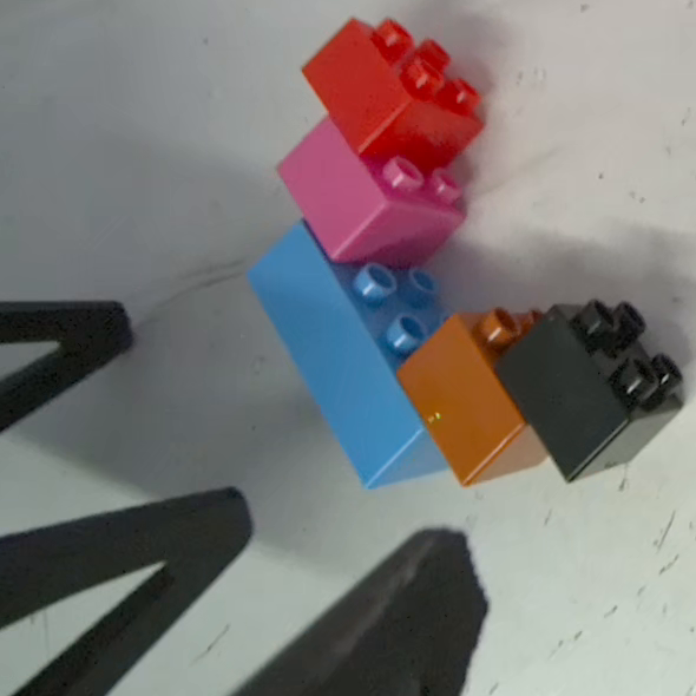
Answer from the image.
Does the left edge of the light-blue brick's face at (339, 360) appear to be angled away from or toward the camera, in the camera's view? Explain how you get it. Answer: Normal (right, down, forward): x=-0.68, y=-0.02, z=-0.74
Result: away
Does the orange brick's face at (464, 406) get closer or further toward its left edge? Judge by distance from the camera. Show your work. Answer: Normal (right, down, forward): x=-0.66, y=-0.01, z=-0.75
Result: further
